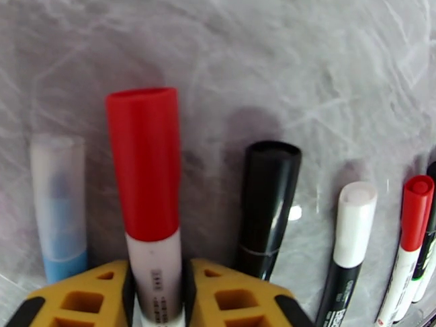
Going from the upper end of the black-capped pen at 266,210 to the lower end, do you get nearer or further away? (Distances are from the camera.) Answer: further away
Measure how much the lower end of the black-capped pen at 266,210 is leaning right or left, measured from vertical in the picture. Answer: 10° left
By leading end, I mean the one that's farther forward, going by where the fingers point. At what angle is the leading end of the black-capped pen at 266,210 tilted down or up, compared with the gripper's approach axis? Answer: 75° up
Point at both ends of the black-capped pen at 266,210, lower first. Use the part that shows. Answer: 251,278 and 275,141
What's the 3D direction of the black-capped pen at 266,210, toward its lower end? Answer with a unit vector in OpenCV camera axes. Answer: x=-0.06, y=0.95, z=0.32
